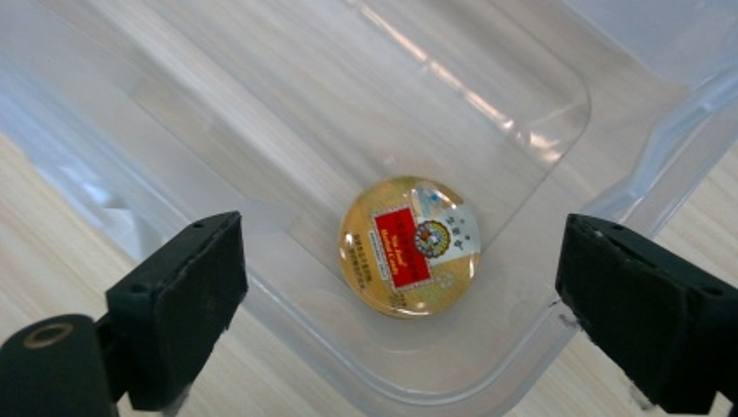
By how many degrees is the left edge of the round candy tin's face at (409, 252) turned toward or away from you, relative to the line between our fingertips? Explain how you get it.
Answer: Normal (right, down, forward): (-0.03, -0.05, -1.00)
Line between the fingertips: (1.00, 0.01, 0.01)
Result: away from me by 2 degrees
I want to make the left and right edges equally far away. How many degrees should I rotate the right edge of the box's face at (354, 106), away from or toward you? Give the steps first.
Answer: Normal (right, down, forward): (-0.02, -0.04, -1.00)
Result: turn it away from me by 3 degrees
